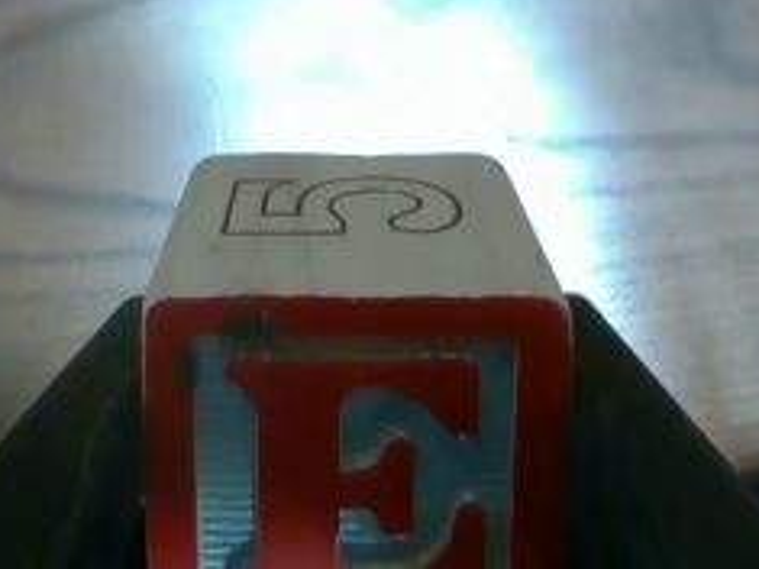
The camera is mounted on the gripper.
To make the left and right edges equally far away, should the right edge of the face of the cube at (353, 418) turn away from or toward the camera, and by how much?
turn it 2° toward the camera

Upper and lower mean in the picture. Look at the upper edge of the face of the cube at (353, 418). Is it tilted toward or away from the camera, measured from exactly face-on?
toward

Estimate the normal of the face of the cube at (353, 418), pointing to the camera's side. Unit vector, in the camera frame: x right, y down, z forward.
[0.05, 0.38, -0.92]

